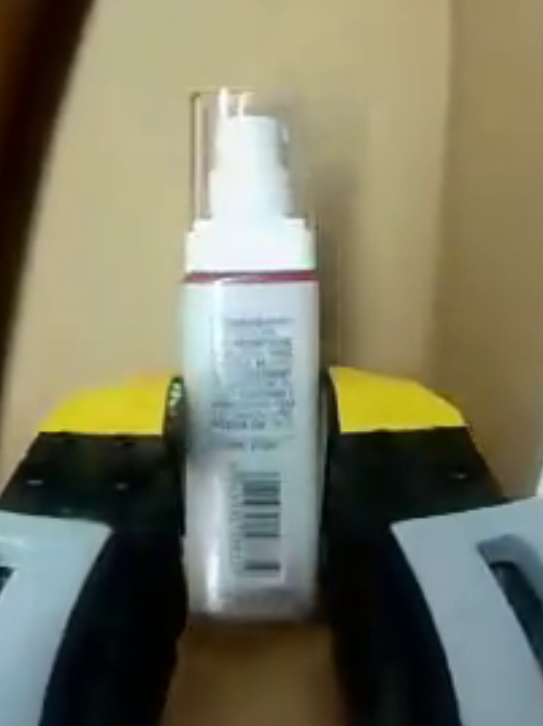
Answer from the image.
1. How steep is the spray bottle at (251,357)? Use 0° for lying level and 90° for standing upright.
9 degrees
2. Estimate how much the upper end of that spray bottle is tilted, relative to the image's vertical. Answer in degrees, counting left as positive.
2
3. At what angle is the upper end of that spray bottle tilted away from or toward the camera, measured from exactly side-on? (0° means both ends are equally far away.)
away by 4 degrees
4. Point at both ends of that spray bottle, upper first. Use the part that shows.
(243,89) and (259,619)
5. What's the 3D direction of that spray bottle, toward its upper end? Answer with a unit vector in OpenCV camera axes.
[-0.04, -1.00, 0.04]
